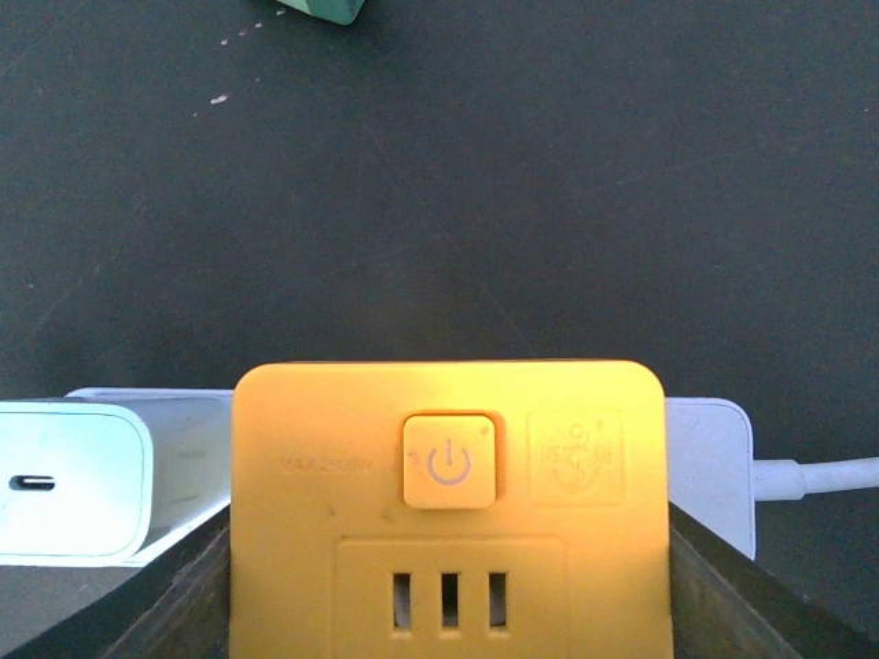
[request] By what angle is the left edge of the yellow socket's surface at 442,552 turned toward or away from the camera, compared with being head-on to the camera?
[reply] Toward by 1 degree.
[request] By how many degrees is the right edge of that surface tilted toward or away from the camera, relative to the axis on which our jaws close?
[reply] Away by 1 degree.
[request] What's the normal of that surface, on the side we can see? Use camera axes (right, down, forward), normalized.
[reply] (0.01, -0.09, -1.00)
